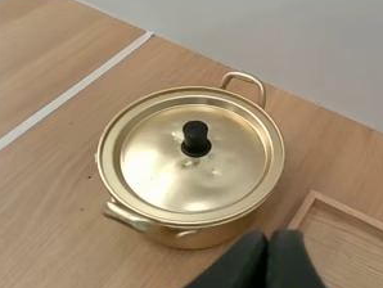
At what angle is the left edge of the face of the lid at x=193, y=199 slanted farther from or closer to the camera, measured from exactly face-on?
2° farther
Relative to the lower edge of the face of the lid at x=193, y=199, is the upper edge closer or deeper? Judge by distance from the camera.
deeper
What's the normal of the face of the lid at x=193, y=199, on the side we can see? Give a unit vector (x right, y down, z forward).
(-0.02, -0.69, -0.73)
